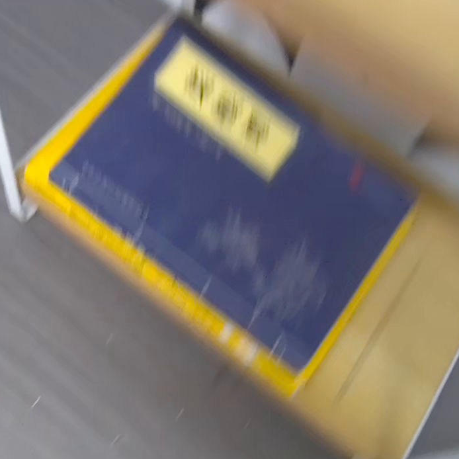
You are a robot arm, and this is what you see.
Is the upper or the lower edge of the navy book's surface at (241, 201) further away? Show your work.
Normal (right, down, forward): x=0.24, y=-0.43, z=-0.87
Result: the upper edge

